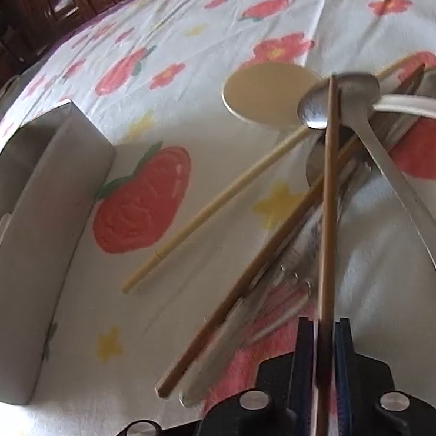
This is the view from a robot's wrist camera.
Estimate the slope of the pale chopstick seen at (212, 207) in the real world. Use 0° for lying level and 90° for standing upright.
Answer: 3°
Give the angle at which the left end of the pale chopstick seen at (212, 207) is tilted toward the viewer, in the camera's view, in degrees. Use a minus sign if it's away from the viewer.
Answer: -7
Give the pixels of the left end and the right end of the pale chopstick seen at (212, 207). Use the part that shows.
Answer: (122, 292) and (308, 128)
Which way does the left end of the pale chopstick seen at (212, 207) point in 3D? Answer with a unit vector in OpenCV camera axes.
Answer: [-0.75, 0.65, 0.11]
